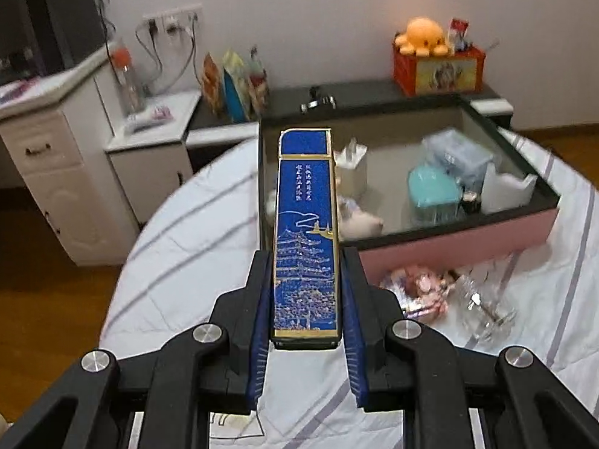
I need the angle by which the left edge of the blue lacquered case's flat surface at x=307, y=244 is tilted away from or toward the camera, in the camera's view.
away by 1°

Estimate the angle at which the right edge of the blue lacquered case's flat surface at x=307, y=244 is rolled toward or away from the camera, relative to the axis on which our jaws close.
toward by 2°

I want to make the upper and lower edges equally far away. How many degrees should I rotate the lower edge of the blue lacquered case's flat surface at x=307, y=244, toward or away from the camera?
turn it away from the camera by 27°

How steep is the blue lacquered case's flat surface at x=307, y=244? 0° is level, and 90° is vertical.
18°

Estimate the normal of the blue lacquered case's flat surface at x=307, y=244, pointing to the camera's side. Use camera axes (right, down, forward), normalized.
x=-0.03, y=-0.50, z=-0.87

